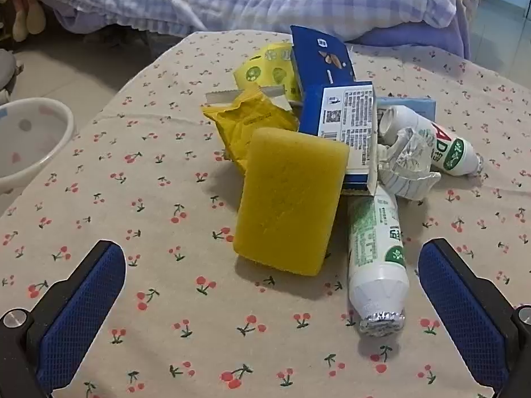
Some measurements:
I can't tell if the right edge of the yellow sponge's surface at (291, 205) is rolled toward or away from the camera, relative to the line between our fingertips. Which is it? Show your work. Normal (right, down, forward): (-0.28, 0.14, -0.95)
Line between the fingertips: (1.00, 0.00, -0.02)
Result: Toward the camera
